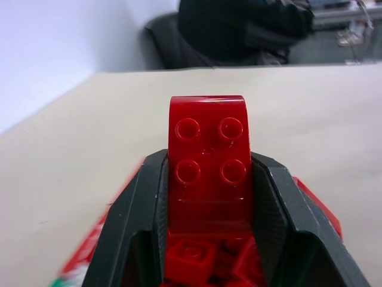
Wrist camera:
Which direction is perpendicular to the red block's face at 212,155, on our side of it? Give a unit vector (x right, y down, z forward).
x=-0.07, y=-0.19, z=-0.98
